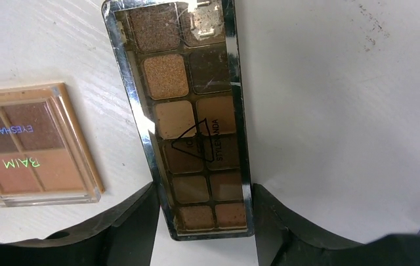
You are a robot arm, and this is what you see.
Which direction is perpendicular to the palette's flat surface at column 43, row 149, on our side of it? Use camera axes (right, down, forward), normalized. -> [-0.04, 0.42, -0.91]
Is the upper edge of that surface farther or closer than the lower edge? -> closer
